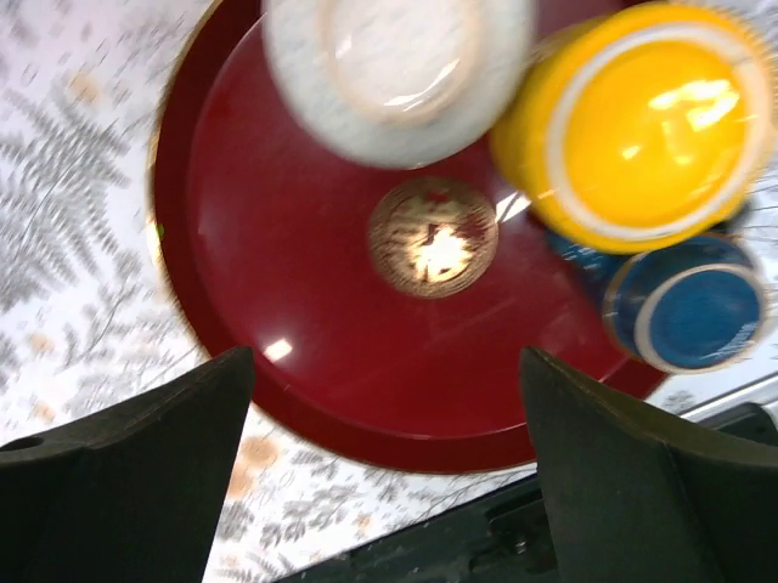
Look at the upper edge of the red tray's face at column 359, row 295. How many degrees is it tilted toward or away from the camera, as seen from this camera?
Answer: 24° toward the camera.
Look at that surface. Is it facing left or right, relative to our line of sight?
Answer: Left.
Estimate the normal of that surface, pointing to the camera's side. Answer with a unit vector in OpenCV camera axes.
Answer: (-0.09, 0.40, -0.91)
